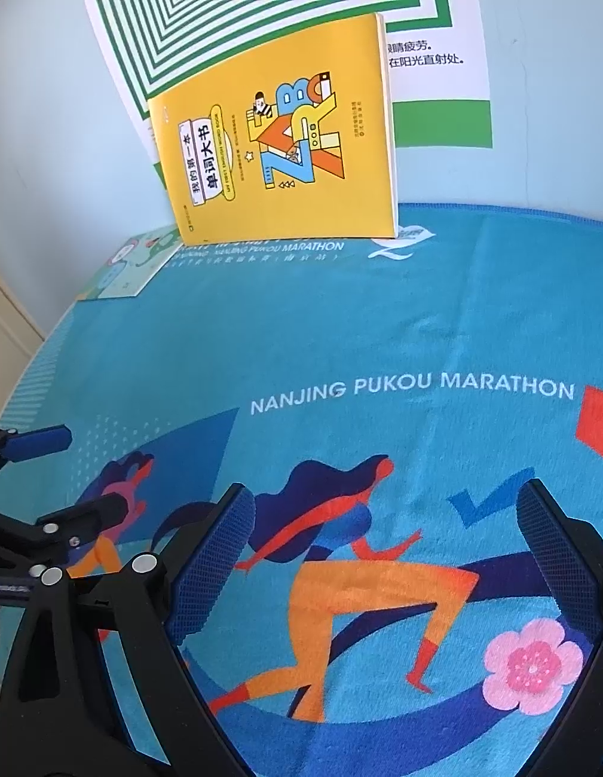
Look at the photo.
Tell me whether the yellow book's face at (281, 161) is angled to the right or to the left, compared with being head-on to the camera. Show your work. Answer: Normal (right, down, forward): (-0.53, 0.60, -0.60)
Result: to the left
